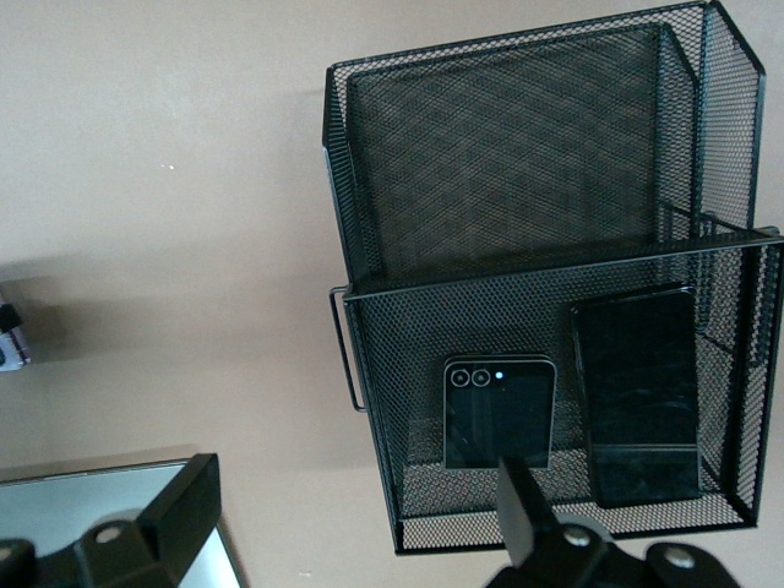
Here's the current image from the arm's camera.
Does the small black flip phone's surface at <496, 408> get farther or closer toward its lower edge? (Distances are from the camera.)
Farther
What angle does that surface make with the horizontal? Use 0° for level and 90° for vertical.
1 degree
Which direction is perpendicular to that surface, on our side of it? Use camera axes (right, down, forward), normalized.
(-0.05, 0.31, -0.95)
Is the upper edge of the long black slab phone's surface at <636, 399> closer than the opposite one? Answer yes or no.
Yes
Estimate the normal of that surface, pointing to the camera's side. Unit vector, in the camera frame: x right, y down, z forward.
(-0.08, 0.31, -0.95)
